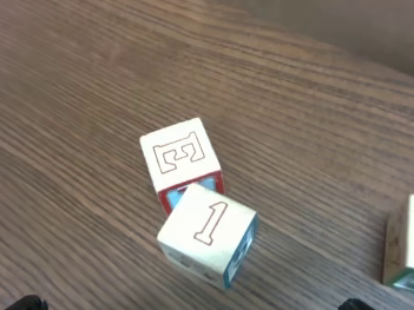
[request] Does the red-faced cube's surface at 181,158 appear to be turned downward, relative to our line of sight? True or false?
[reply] false
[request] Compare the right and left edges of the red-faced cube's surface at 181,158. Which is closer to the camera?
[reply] right
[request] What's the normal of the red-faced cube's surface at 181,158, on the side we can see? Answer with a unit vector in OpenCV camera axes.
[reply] [-0.09, -0.53, -0.84]
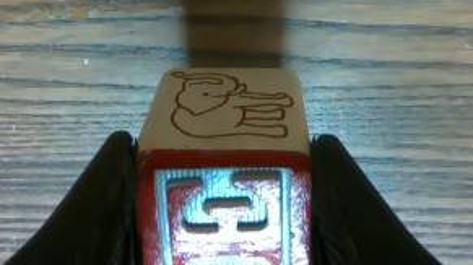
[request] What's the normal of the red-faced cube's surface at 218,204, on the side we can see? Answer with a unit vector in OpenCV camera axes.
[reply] [0.02, 0.45, -0.89]
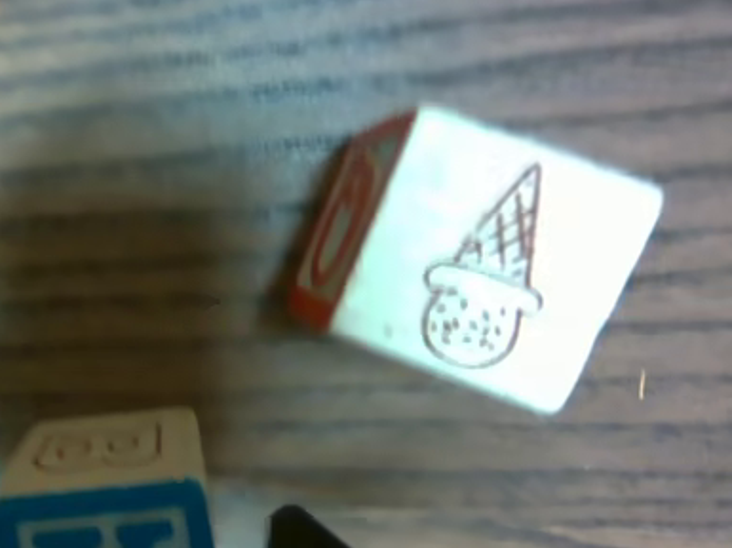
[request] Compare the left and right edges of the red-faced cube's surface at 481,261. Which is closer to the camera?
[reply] left
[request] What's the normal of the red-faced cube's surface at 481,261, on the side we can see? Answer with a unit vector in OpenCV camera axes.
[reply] [0.28, 0.09, -0.96]
